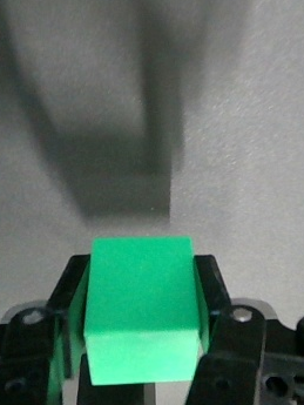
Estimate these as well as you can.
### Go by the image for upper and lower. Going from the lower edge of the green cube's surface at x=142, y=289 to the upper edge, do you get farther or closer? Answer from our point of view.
farther

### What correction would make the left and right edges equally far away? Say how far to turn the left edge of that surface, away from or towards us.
0°

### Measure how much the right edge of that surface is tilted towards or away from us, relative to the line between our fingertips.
away by 4°

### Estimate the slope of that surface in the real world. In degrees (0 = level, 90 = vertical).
87°

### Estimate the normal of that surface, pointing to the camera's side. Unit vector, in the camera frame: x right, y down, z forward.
[0.01, -0.67, -0.74]

